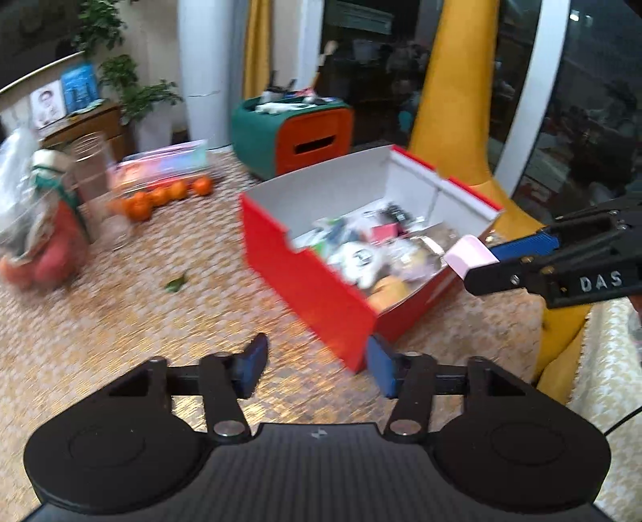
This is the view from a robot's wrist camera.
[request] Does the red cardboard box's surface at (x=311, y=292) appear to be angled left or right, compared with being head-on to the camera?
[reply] Left.
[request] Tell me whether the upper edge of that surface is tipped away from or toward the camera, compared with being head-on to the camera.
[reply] Toward the camera.
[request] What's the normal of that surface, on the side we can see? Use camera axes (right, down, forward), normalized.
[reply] [-0.75, 0.41, -0.52]
